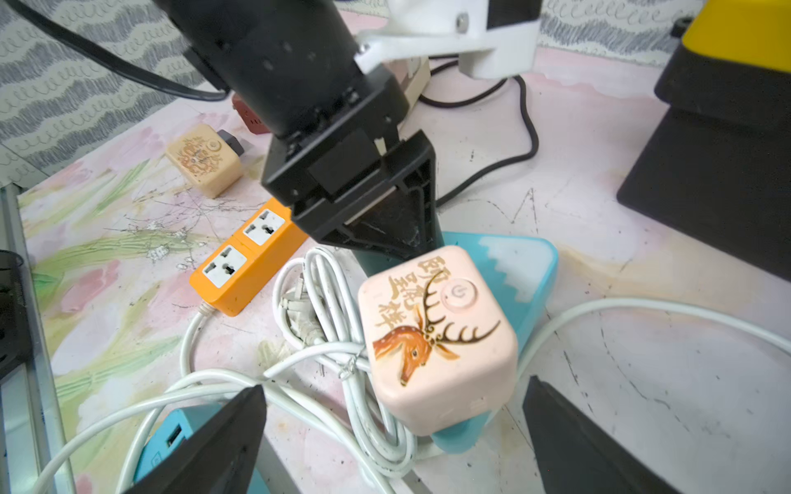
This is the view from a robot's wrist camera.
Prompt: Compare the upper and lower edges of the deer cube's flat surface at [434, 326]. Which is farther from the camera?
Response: the upper edge

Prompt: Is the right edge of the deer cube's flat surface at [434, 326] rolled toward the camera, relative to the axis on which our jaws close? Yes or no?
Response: yes

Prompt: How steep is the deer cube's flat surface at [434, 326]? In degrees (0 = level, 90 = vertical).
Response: 10 degrees

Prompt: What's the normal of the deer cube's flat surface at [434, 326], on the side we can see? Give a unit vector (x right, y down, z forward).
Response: (-0.26, -0.64, -0.73)

